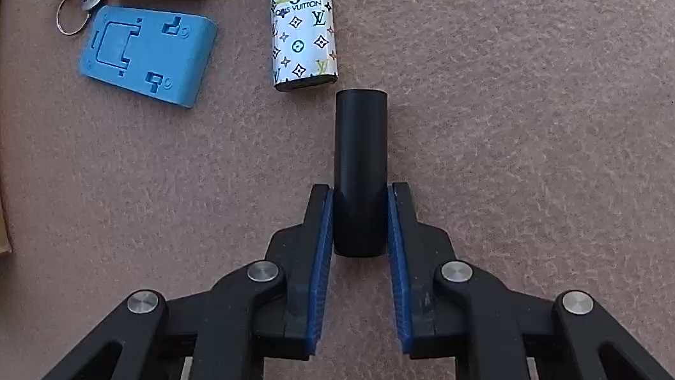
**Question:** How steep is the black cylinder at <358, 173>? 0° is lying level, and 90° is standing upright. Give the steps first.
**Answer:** Ends: upper <357, 88>; lower <360, 257>
Axis, lower to upper (right, down, forward): [-0.01, -1.00, -0.06]
Up: [-0.24, 0.03, -0.97]
Result: 2 degrees

